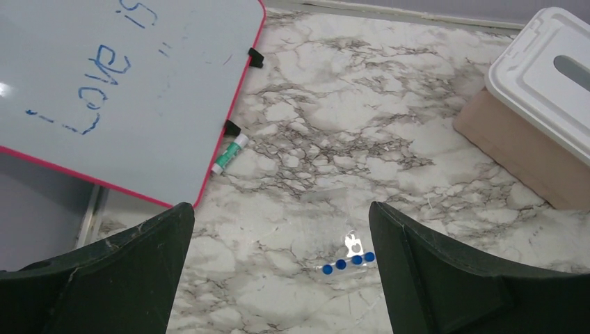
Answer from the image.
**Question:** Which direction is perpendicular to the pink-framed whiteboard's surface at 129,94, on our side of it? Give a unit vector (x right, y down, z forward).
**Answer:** [0.75, -0.02, -0.66]

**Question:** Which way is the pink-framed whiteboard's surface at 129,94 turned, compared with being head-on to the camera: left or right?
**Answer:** Right.

